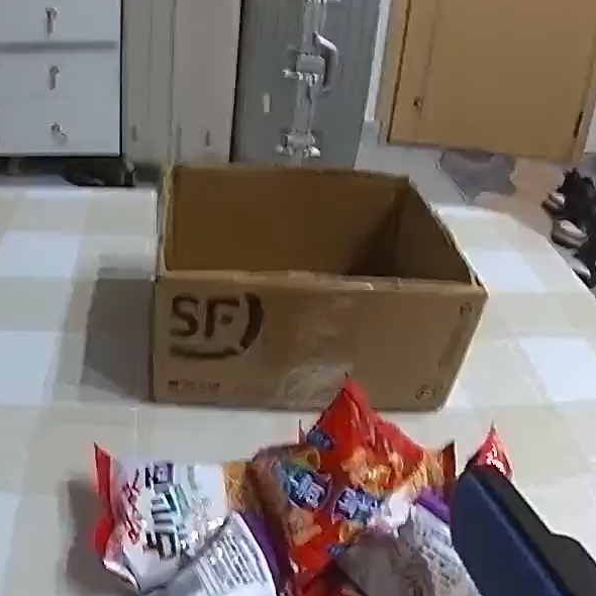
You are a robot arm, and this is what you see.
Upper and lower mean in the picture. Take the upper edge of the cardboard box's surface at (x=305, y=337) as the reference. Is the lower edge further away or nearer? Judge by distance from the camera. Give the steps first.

Normal (right, down, forward): (0.12, 0.60, -0.79)
Result: further away

